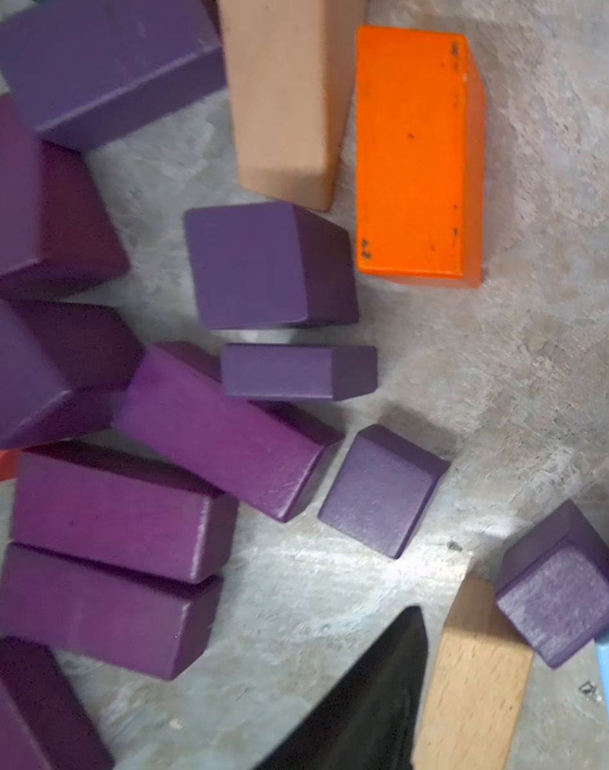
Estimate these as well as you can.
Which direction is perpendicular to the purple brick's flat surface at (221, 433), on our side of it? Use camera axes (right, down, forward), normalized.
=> x=-0.47, y=0.16, z=-0.87
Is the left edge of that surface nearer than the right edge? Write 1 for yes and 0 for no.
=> 0
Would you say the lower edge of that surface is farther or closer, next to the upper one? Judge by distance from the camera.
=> Farther.
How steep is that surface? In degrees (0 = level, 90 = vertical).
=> 3 degrees.
